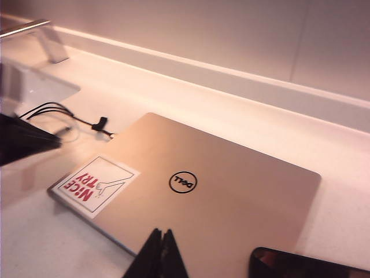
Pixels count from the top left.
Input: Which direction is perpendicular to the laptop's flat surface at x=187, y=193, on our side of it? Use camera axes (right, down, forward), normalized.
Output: [-0.06, -0.76, -0.65]
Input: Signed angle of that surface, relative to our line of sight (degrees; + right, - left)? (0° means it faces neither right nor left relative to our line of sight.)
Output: -4
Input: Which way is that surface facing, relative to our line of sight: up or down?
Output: Up.
